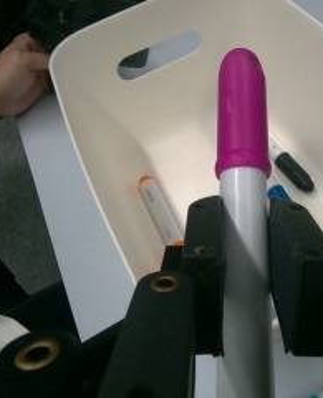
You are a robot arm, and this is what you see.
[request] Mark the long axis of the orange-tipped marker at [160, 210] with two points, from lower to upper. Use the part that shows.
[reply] [177, 245] and [143, 175]
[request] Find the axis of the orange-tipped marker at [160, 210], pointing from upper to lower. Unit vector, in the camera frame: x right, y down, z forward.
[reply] (0.37, 0.75, -0.55)
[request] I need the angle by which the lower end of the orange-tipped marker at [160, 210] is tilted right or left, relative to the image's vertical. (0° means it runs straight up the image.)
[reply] right by 26°
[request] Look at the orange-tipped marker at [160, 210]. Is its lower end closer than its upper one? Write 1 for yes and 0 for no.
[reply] 1
